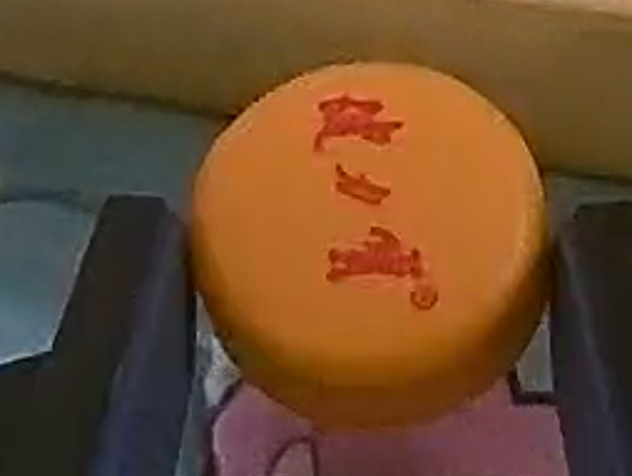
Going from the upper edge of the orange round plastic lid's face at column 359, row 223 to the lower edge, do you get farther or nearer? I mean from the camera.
nearer
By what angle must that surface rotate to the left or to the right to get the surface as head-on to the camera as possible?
turn it right by 4°
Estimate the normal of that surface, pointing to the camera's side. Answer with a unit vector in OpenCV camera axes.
(-0.08, -0.40, -0.91)
